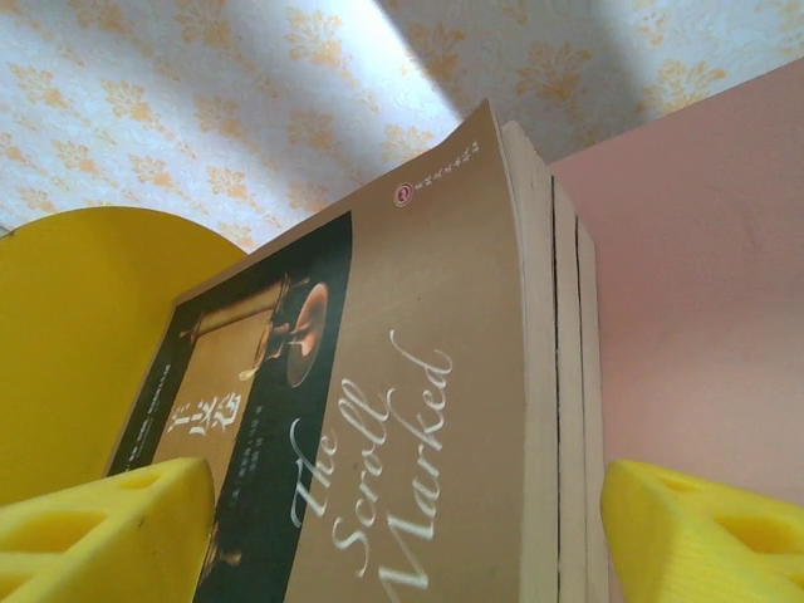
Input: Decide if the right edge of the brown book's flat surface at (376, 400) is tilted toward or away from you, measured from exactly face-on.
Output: toward me
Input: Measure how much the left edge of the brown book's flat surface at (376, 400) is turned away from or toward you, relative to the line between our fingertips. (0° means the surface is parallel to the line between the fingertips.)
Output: away from me by 41°
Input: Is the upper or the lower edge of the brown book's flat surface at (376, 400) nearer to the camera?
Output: the lower edge
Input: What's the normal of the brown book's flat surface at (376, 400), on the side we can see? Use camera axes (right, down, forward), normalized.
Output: (-0.66, -0.40, -0.63)
